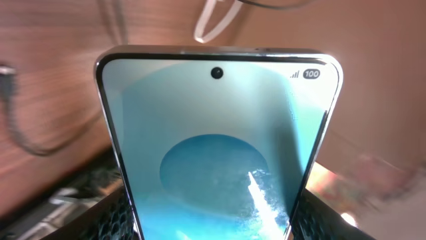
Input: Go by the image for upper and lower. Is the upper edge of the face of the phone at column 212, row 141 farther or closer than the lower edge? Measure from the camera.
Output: Closer.
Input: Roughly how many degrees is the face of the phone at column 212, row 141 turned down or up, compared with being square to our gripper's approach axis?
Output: Down by 3°.
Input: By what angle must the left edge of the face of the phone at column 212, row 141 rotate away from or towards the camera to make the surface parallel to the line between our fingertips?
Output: Turn it towards the camera by 1°.
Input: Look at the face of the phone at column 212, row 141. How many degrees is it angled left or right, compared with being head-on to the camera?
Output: Left by 2°.
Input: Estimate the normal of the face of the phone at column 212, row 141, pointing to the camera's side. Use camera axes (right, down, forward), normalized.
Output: [-0.02, 0.48, -0.88]
